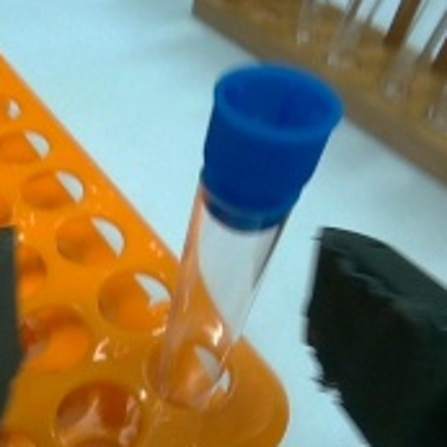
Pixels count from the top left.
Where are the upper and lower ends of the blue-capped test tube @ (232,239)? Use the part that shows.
(288,67) and (178,404)
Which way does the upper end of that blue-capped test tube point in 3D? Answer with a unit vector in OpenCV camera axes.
(0.21, -0.71, -0.68)
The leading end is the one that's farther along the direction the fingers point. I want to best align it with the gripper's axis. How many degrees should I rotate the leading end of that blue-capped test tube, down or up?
turn it up by 60°
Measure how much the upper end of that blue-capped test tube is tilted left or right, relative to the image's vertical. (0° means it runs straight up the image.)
right by 18°
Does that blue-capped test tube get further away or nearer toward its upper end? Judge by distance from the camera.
nearer
